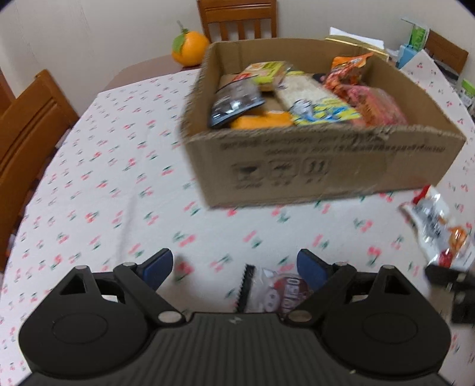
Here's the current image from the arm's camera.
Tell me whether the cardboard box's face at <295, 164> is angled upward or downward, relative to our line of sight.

down

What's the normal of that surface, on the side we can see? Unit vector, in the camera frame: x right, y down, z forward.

(0.04, 0.81, -0.59)

